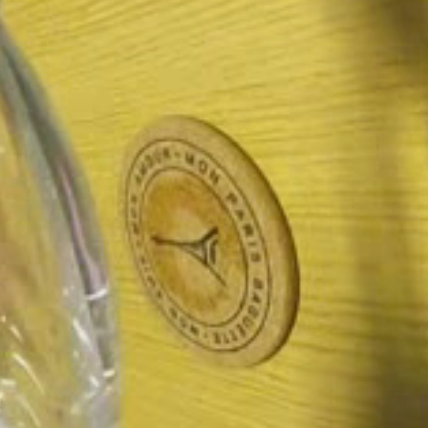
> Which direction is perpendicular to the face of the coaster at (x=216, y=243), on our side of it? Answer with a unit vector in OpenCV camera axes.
(-0.80, 0.27, -0.54)
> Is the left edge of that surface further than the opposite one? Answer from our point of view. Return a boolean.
True
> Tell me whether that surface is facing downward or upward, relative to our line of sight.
Downward
